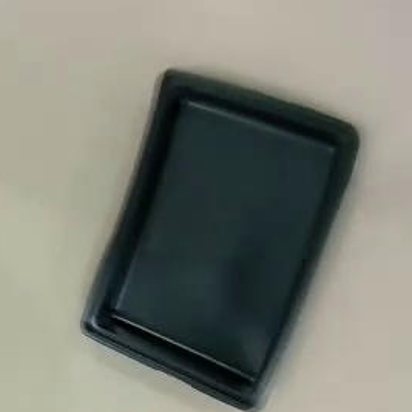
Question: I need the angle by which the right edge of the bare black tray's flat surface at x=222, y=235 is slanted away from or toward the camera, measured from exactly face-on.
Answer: 9 deg toward

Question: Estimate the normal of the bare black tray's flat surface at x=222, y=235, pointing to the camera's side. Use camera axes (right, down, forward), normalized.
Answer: x=-0.19, y=-0.05, z=-0.98

